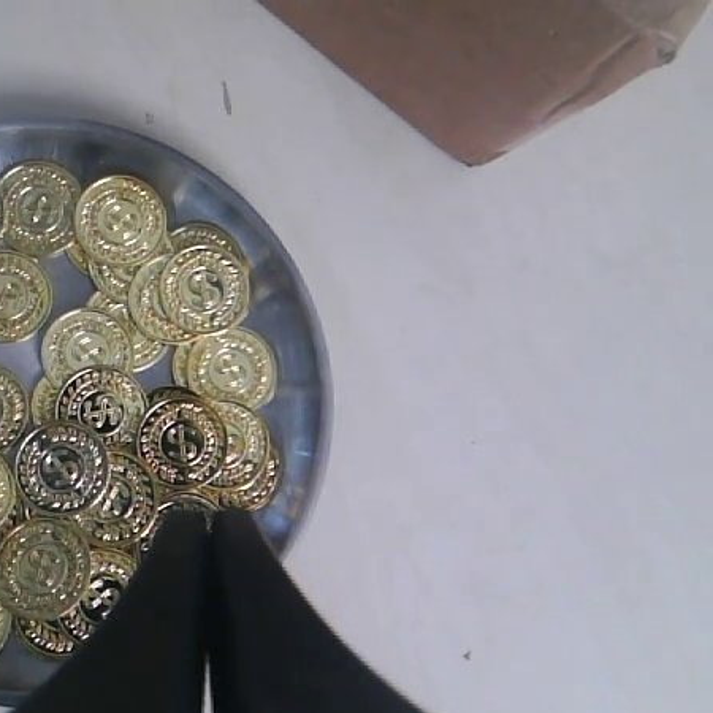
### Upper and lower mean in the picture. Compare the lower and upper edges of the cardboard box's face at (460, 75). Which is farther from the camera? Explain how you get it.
Normal (right, down, forward): x=-0.54, y=0.80, z=-0.25
Result: the lower edge

